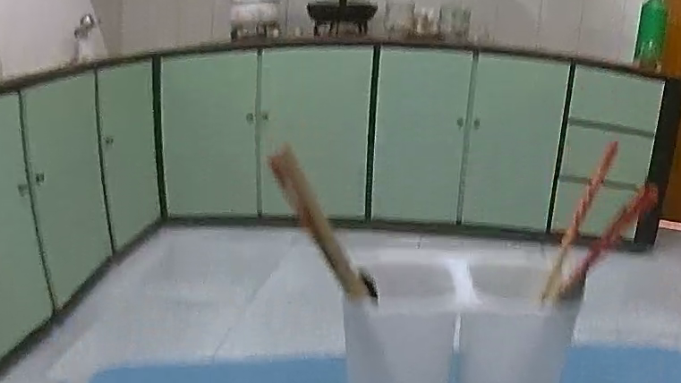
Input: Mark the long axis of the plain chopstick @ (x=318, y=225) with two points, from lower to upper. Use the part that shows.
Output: (x=361, y=300) and (x=276, y=151)
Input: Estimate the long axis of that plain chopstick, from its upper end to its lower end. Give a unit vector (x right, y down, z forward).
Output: (0.42, 0.80, 0.43)
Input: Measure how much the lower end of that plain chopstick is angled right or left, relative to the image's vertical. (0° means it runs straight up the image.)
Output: 30 degrees right
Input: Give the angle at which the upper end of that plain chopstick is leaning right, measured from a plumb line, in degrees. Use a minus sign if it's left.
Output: -26
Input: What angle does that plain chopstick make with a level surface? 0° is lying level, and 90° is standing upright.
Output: 62 degrees
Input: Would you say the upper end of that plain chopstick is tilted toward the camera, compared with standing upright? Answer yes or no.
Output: yes
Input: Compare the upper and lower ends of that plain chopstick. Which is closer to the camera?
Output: the upper end
